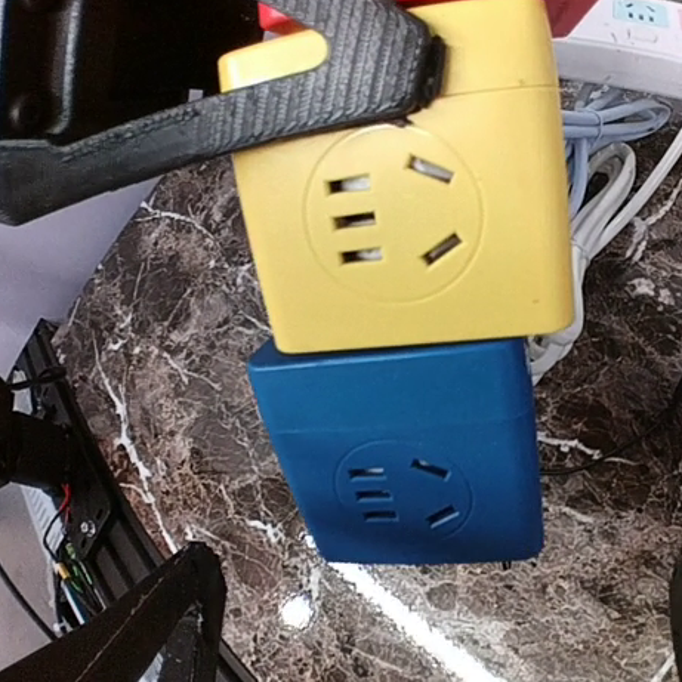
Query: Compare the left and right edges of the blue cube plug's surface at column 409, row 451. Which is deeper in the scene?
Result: the left edge
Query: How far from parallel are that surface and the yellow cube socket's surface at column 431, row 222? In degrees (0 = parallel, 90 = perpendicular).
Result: 1 deg
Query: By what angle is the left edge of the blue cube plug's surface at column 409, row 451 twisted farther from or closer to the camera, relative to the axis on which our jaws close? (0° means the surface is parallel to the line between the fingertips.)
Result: farther from the camera by 4 deg
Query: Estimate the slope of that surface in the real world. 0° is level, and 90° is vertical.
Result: 47 deg
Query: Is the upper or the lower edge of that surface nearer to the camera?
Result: the upper edge
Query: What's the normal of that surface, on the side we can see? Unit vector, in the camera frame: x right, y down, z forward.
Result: (-0.28, 0.41, -0.87)
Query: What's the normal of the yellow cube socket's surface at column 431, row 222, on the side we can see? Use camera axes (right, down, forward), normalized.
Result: (-0.28, 0.43, -0.86)
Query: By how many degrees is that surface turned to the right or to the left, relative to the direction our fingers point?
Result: to the left by 4 deg
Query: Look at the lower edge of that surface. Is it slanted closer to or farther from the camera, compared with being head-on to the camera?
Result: farther from the camera
